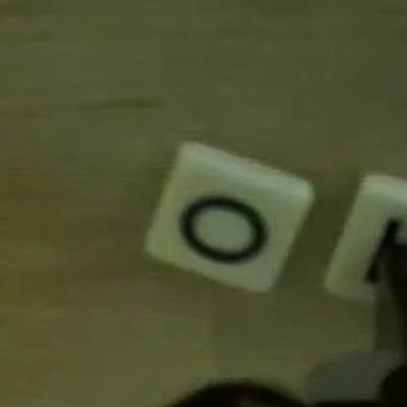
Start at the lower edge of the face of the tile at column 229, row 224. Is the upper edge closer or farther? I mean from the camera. closer
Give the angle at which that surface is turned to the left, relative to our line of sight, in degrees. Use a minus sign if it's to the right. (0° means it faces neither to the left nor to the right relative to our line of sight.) 8
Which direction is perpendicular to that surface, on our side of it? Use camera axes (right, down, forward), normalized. [-0.13, 0.58, -0.81]
